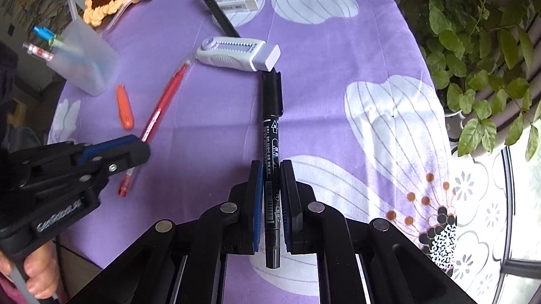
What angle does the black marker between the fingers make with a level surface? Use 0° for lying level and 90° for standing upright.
1 degree.
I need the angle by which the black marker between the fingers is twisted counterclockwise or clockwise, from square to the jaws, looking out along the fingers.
0 degrees.
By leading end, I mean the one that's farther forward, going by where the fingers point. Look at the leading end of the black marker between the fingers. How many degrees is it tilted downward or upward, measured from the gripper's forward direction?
50 degrees upward.
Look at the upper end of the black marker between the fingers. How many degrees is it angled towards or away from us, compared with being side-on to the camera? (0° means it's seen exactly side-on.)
12 degrees away from us.
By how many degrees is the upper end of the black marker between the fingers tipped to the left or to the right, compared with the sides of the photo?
0 degrees.
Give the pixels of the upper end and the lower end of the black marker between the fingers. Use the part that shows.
(271,68) and (272,268)
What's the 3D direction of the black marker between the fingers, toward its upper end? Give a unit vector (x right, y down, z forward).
(0.00, -0.97, 0.24)
